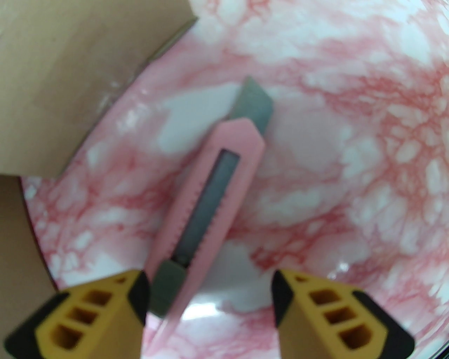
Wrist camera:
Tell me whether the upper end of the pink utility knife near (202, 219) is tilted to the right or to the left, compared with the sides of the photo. Right
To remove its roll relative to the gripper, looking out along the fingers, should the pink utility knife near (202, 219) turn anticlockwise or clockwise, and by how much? Turn it 27° anticlockwise
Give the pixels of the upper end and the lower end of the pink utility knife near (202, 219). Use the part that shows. (260, 81) and (143, 348)
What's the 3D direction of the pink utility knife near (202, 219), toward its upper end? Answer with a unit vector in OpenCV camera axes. [0.39, -0.92, 0.04]
